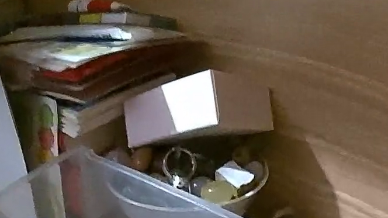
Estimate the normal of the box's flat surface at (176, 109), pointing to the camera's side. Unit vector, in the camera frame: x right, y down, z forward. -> (-0.60, -0.01, -0.80)
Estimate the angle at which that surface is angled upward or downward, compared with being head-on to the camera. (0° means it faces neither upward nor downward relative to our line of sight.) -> 0°
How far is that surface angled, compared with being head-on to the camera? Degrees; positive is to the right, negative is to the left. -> -40
